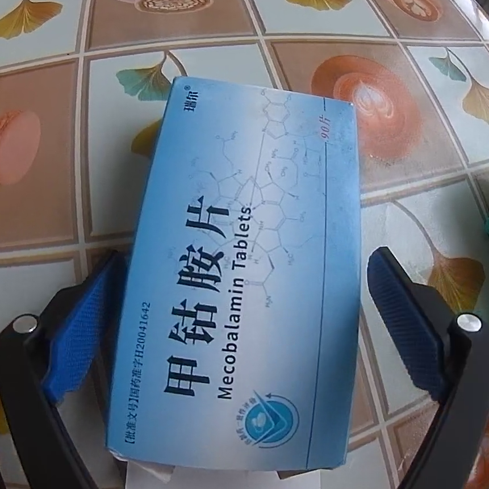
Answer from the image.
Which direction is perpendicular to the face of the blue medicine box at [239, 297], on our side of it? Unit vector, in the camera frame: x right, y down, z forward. x=0.16, y=-0.25, z=-0.95
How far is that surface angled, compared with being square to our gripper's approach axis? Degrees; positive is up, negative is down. 43
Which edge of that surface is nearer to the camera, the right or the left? left
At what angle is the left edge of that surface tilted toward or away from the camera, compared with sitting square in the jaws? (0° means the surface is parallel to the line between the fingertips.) toward by 9 degrees
